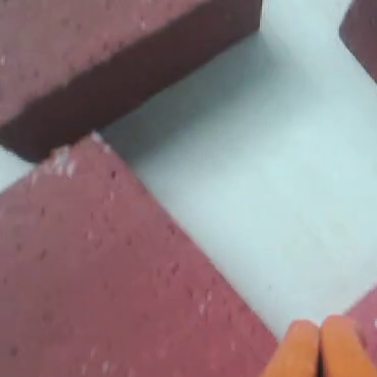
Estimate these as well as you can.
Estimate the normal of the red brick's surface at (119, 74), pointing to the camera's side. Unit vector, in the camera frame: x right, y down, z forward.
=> x=0.60, y=0.76, z=-0.23
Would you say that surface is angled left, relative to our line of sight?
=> no
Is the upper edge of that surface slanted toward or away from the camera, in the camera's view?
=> toward the camera
